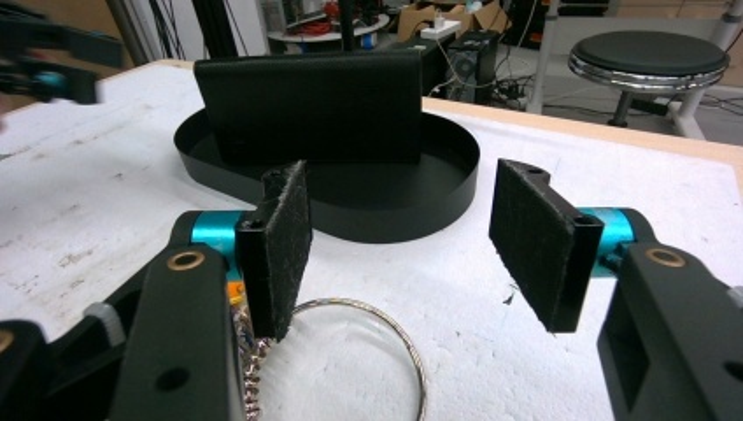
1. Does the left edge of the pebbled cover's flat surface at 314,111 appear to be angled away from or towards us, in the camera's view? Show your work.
Normal (right, down, forward): [-0.10, 0.59, -0.80]
Result: Away
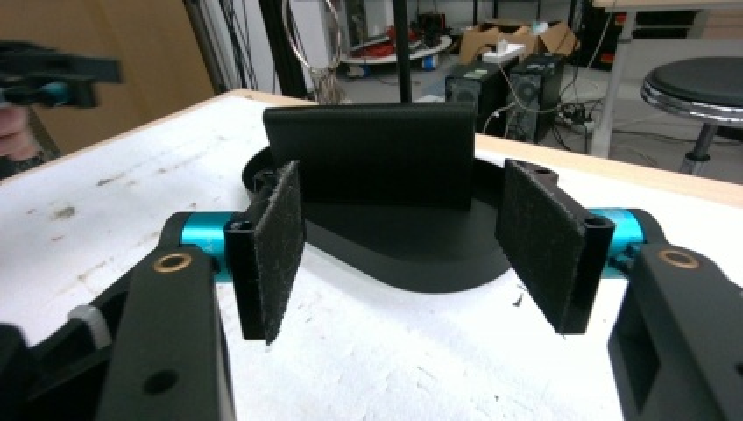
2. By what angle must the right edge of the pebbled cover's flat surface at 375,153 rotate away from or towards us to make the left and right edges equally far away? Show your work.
Normal (right, down, forward): [-0.24, 0.54, -0.80]
Result: Turn it 15° away from us
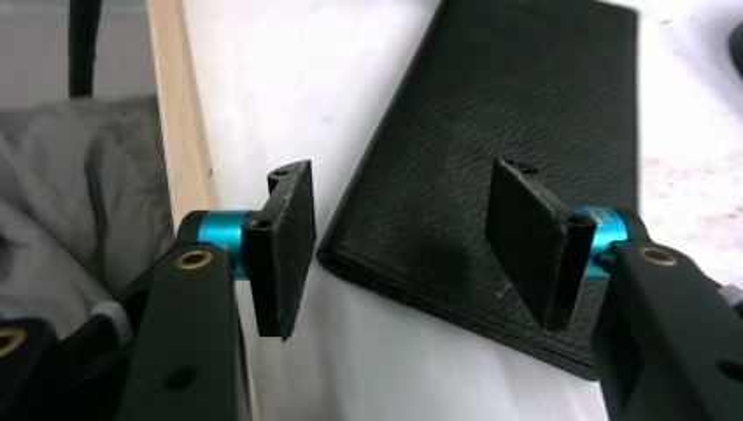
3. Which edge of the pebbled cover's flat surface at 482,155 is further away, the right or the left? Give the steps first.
Normal (right, down, forward): [0.14, -0.47, -0.87]
Result: Right
